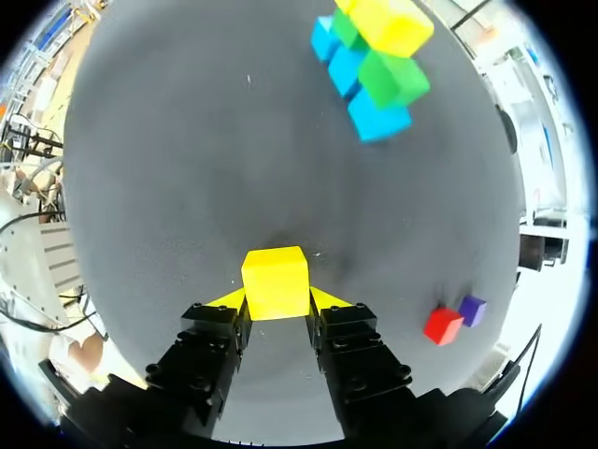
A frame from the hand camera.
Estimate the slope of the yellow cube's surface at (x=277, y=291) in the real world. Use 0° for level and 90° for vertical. 5 deg
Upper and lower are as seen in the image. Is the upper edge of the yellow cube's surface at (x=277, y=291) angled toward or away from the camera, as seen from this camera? Toward
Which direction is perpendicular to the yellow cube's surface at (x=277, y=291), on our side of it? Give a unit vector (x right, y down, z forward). [0.14, 0.16, -0.98]
